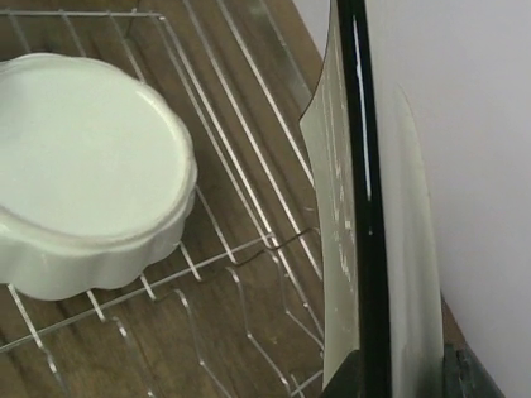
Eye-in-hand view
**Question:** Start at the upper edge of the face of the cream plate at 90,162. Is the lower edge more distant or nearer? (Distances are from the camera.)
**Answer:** Nearer

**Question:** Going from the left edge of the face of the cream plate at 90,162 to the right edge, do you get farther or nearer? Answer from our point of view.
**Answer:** Farther

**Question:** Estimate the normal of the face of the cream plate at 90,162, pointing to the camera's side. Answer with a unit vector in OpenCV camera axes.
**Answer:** x=0.49, y=-0.37, z=-0.79

